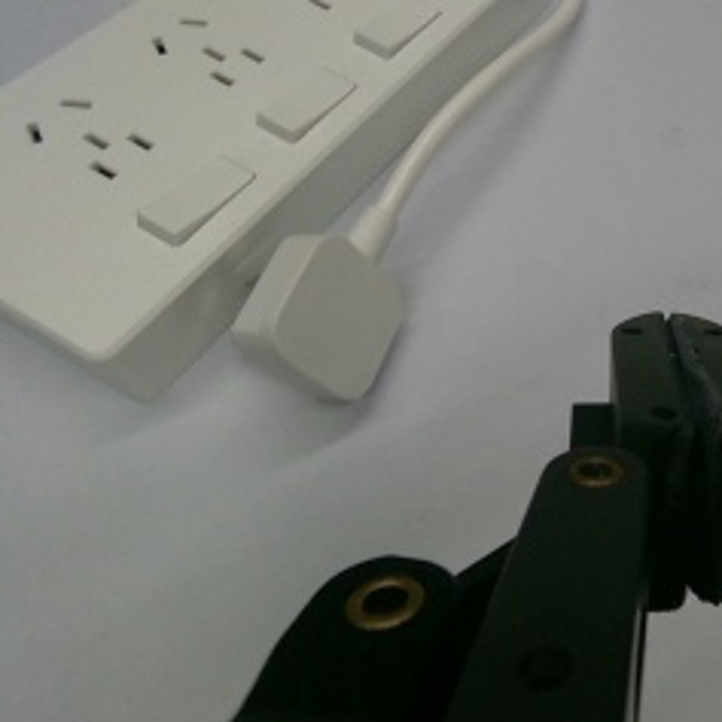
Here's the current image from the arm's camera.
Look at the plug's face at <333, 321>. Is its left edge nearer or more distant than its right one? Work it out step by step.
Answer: Normal (right, down, forward): x=0.66, y=0.05, z=-0.75
Result: nearer
